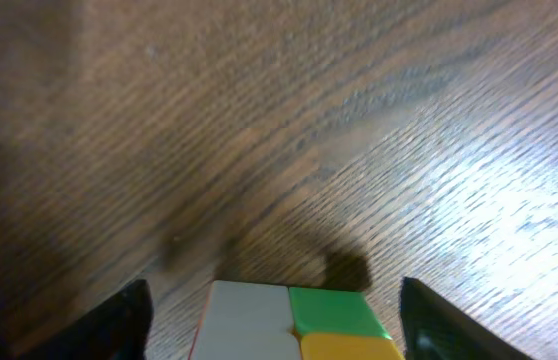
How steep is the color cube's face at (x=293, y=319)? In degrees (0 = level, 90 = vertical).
89 degrees
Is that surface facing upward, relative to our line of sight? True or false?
True
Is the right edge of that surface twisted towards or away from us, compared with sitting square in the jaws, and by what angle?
5 degrees away from us
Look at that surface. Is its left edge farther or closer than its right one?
Closer
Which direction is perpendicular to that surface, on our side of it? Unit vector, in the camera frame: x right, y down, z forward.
(0.10, -0.99, -0.11)
